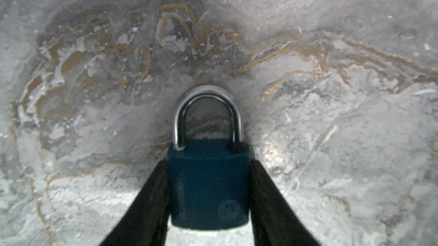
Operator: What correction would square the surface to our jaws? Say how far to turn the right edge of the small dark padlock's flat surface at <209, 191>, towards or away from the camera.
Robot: turn it away from the camera by 1 degree
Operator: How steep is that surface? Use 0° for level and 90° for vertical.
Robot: 2 degrees
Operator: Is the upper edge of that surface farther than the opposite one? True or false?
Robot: false
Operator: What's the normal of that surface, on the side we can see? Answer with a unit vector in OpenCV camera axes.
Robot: [0.03, 0.40, -0.92]
